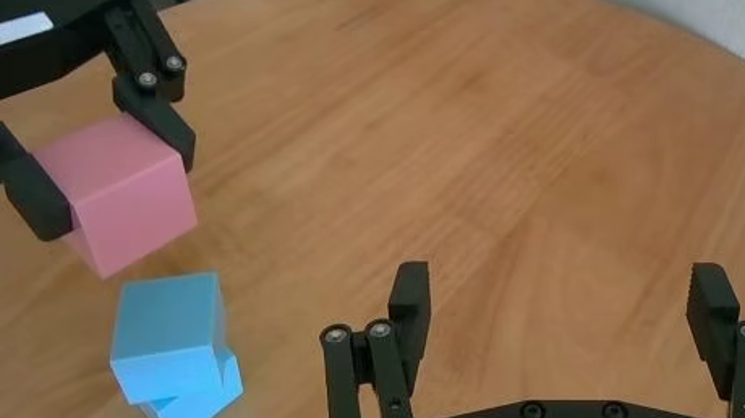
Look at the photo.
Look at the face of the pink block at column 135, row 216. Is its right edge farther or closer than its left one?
farther
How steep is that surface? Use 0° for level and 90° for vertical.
83°
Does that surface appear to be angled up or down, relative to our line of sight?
down
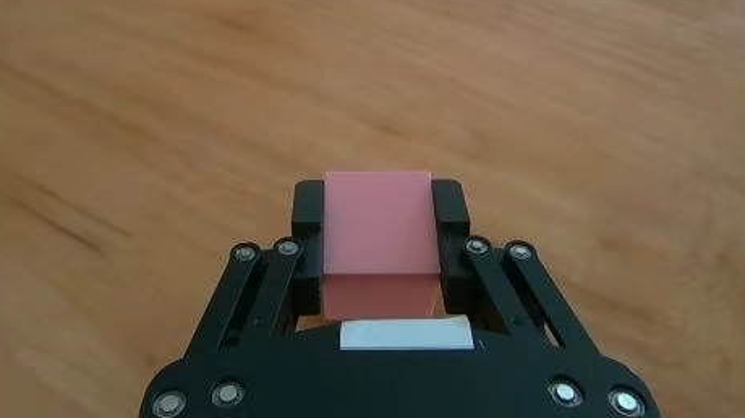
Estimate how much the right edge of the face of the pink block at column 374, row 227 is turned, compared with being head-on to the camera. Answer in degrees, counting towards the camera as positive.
0
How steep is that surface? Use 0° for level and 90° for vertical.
2°
